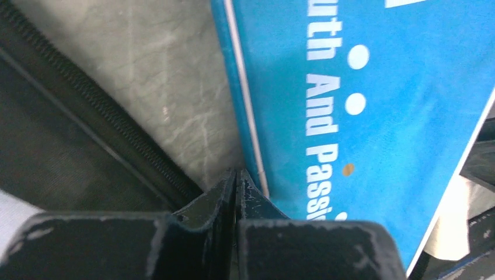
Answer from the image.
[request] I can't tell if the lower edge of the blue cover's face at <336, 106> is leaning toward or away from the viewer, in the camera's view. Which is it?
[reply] away
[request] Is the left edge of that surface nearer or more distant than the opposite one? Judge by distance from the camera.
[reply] nearer
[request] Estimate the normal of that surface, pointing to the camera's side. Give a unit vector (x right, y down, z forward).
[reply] [0.21, 0.31, -0.93]
